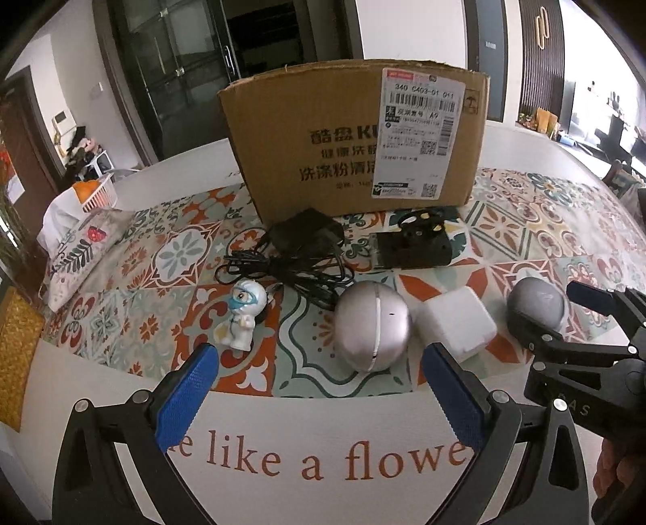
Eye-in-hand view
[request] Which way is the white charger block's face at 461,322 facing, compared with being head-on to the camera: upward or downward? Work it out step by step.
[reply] Normal (right, down, forward): [-0.08, -0.66, -0.74]
Result: Upward
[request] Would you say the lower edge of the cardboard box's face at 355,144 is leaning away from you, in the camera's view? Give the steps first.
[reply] Normal (right, down, forward): [-0.02, 0.75, -0.66]
Result: Yes
